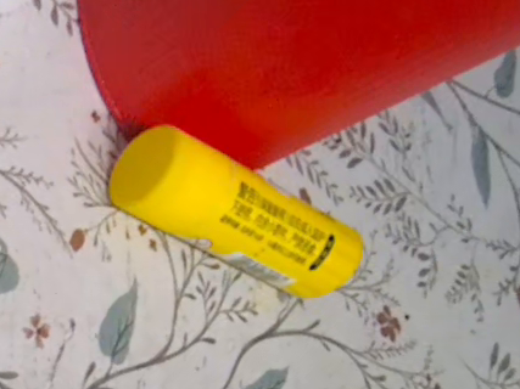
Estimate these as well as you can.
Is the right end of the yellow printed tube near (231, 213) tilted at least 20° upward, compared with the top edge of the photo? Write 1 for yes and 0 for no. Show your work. Ends: right (351, 277); left (122, 154)
Result: 0
